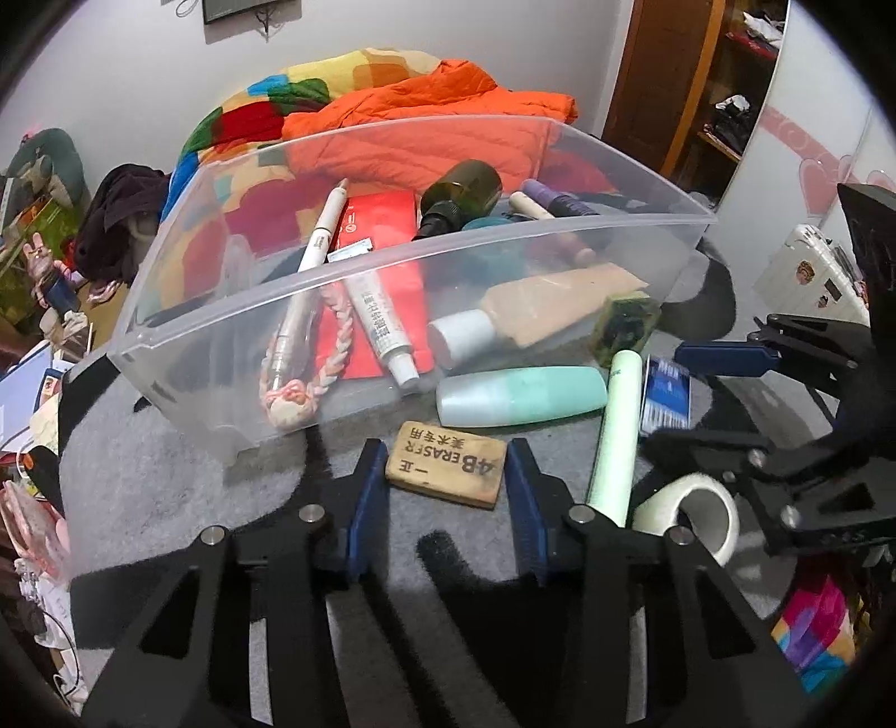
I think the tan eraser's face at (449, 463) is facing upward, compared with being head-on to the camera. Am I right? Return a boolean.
True
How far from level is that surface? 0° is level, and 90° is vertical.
3°
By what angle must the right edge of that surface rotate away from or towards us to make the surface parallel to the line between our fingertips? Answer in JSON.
{"turn": "towards", "degrees": 1}
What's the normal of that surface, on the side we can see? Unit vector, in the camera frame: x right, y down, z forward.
x=0.03, y=-0.56, z=-0.83
